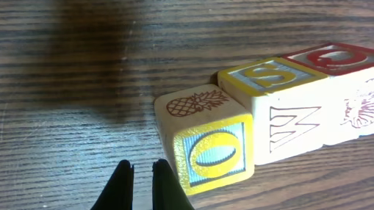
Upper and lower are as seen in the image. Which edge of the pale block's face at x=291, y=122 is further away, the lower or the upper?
Lower.
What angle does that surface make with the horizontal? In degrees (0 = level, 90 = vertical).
5 degrees.
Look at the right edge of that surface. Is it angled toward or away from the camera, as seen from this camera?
Away.
